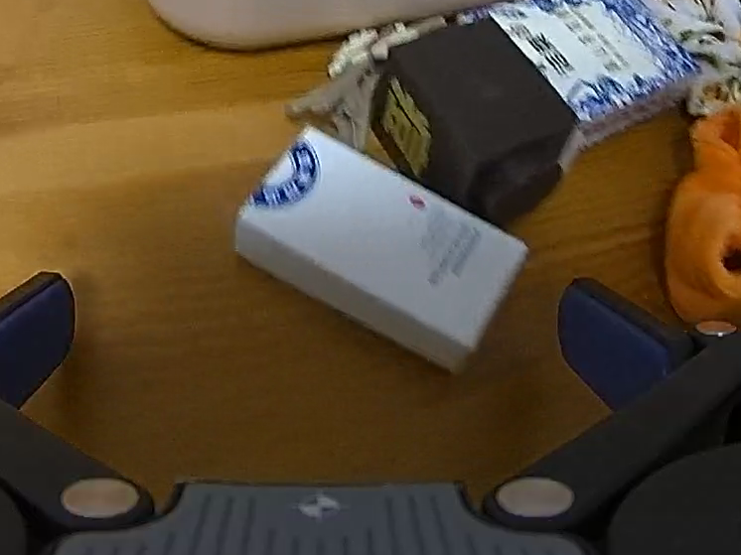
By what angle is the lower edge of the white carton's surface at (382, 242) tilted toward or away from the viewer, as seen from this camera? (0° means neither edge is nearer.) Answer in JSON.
{"direction": "toward", "degrees": 30}

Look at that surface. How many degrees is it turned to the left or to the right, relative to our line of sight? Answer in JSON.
{"direction": "right", "degrees": 10}

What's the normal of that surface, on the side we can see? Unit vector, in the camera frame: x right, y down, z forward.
(0.13, -0.45, -0.88)

